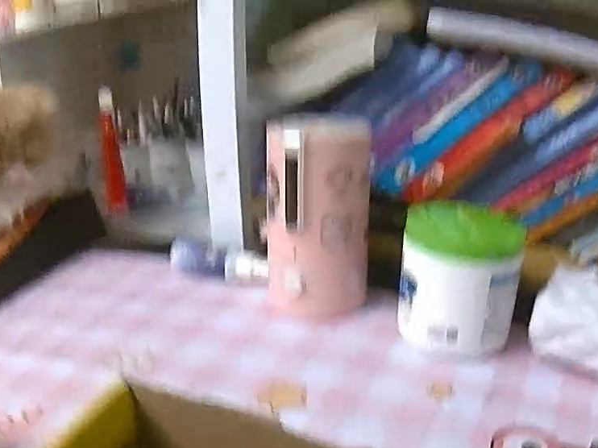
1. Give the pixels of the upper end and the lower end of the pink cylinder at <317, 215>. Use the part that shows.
<325, 114> and <310, 317>
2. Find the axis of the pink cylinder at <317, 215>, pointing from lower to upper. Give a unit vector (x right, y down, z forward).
[0.04, -0.95, -0.32]
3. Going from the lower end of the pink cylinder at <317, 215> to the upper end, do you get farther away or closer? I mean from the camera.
Closer.
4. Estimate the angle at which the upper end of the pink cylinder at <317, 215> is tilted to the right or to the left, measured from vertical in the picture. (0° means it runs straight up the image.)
4° right.
